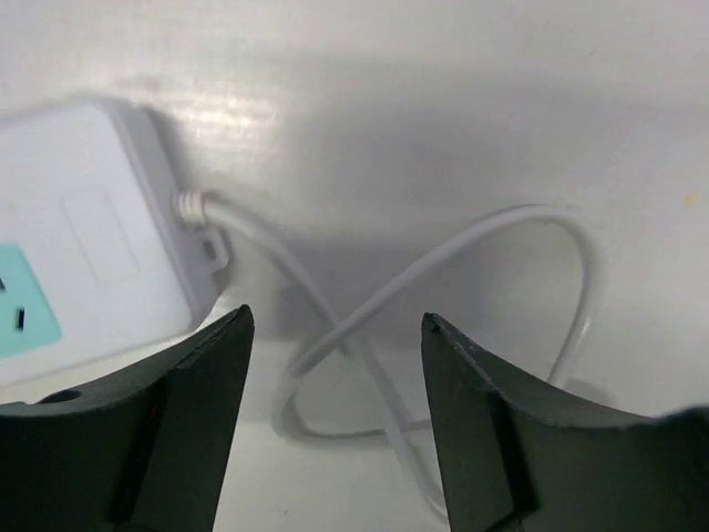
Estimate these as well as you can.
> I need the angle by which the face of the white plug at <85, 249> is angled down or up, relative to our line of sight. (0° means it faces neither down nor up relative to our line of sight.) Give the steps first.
Normal (right, down, forward): (0.09, 0.24, -0.97)
Result: 13° down
